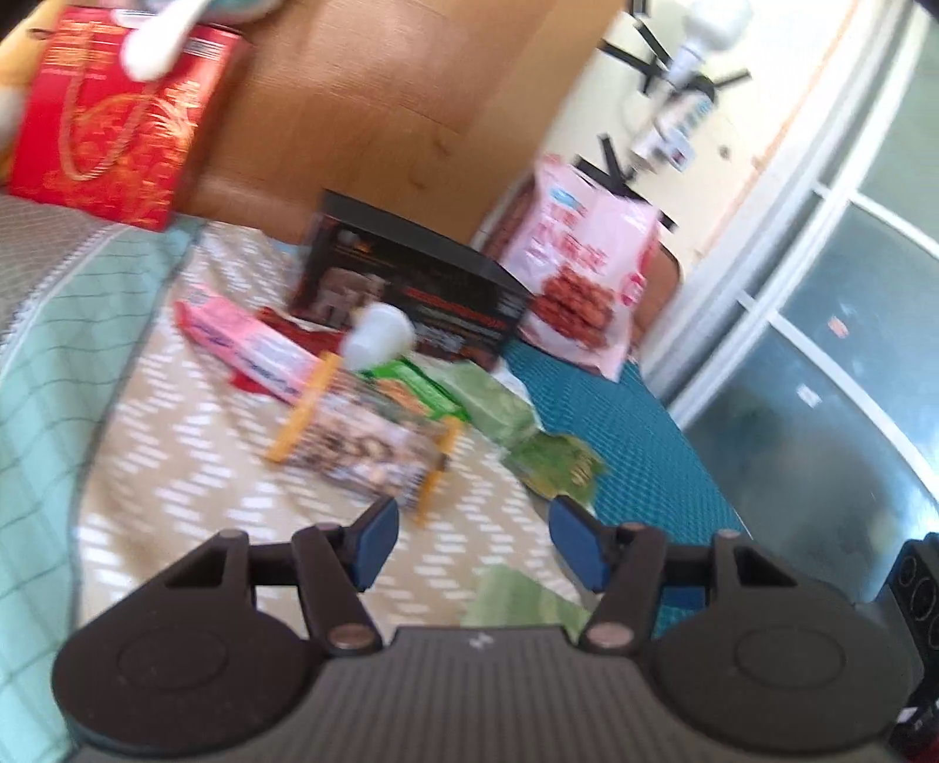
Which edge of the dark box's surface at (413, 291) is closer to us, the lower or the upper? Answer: Upper
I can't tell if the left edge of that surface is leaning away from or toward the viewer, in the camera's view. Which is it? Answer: Toward
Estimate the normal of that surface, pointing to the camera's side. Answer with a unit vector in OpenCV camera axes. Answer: (0.33, 0.54, -0.77)
